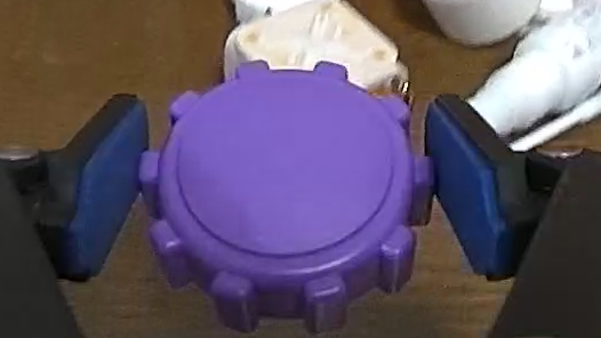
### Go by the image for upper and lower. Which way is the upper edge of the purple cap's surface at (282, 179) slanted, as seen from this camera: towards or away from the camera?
Away from the camera

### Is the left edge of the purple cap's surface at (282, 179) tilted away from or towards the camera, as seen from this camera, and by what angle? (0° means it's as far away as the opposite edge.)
Away from the camera by 4 degrees

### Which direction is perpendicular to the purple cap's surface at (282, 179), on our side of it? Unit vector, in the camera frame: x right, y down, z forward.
[-0.04, -0.53, -0.85]

